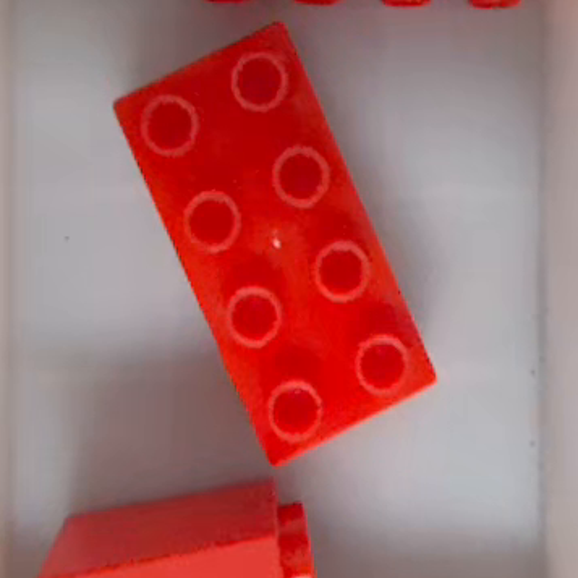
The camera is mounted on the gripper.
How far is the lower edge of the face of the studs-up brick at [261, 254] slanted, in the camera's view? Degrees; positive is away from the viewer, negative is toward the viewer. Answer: 6
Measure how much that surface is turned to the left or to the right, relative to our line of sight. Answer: 0 degrees.
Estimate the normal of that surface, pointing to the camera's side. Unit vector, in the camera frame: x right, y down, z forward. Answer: (0.02, 0.14, -0.99)
